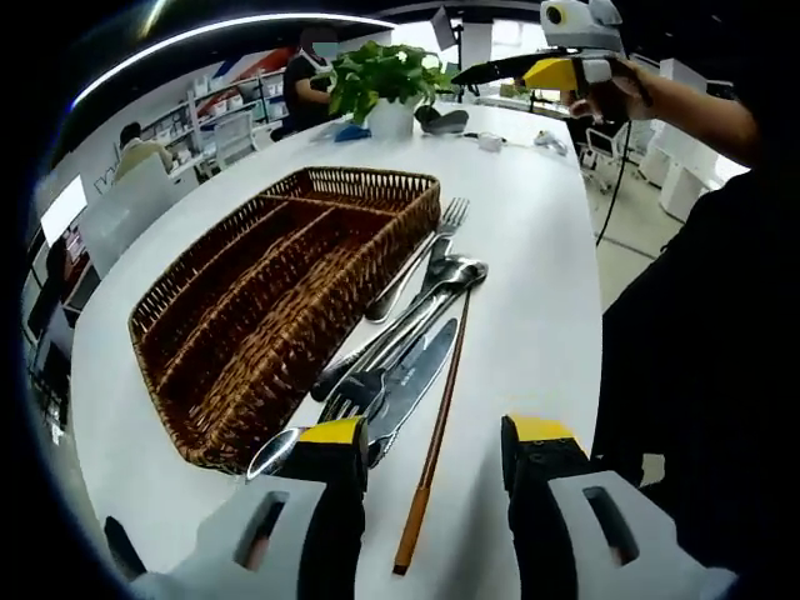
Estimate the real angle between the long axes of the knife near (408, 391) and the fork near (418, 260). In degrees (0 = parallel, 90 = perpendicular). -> 2°
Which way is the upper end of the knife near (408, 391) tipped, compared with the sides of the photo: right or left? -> Right
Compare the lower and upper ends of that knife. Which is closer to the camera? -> Lower
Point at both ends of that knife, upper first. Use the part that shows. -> (453, 317) and (361, 462)
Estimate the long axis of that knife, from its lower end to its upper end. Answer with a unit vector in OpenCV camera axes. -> (0.53, -0.66, 0.53)
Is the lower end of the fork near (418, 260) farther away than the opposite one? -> No
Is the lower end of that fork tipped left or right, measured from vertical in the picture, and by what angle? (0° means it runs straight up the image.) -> 39° left
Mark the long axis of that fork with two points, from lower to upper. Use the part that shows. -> (369, 321) and (468, 200)
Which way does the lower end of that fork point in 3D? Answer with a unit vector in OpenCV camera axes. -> (-0.50, 0.67, -0.55)
